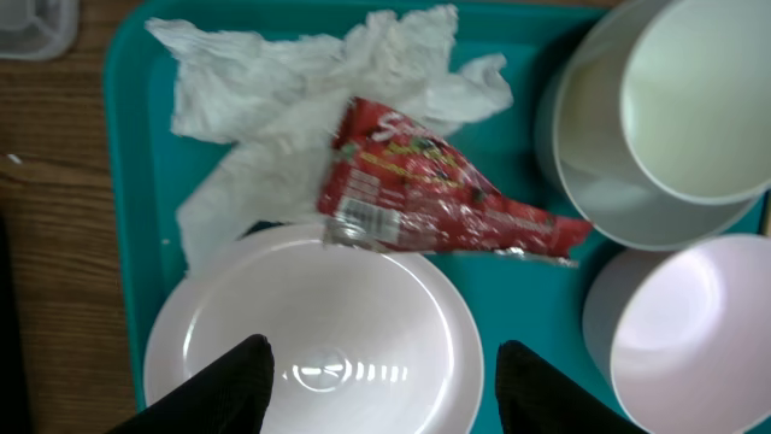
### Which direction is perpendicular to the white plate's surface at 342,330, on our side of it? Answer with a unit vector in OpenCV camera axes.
x=0.09, y=0.16, z=-0.98

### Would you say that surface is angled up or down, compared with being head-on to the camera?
Down.

